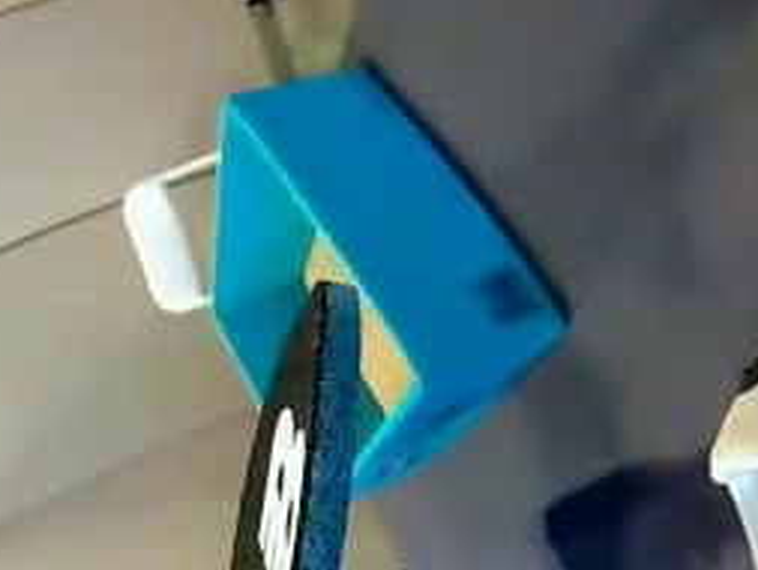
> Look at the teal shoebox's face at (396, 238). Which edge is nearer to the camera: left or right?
The left edge.
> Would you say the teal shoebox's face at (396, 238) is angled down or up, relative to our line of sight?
Up.
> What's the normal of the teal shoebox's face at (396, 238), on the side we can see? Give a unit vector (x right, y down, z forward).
(0.27, -0.56, -0.79)
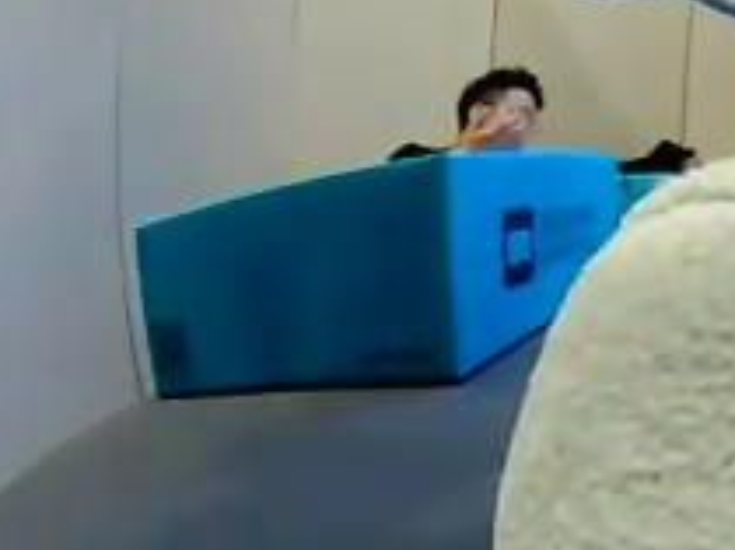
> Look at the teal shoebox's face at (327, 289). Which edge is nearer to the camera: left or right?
The right edge.
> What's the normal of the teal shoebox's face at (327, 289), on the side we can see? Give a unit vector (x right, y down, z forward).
(-0.54, 0.19, -0.82)
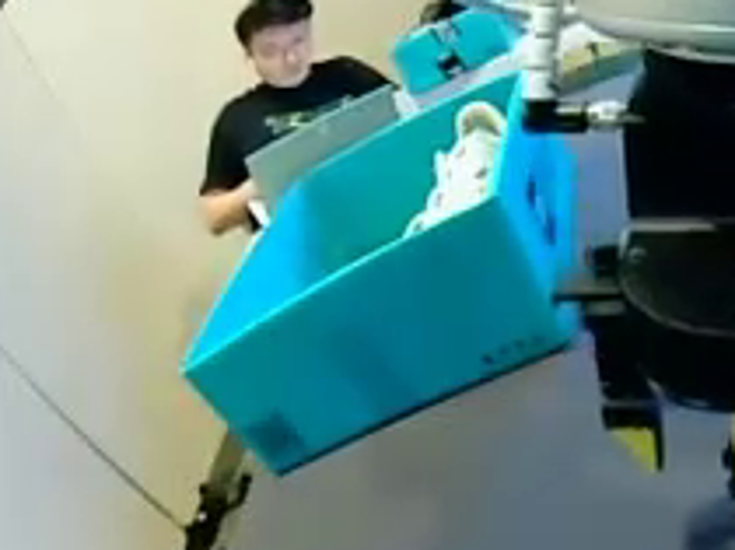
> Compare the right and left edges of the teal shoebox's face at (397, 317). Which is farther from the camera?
The left edge.
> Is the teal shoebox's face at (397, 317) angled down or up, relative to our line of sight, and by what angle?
35 degrees down.
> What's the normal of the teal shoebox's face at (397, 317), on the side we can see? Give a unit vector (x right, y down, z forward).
(-0.17, 0.52, -0.84)
